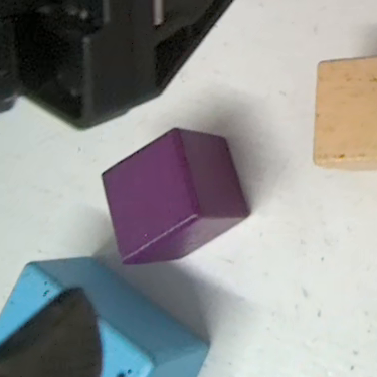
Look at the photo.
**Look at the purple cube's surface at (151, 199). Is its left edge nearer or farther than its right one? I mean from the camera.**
farther

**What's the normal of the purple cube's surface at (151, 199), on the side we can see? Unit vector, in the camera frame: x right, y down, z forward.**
x=-0.56, y=-0.06, z=-0.83

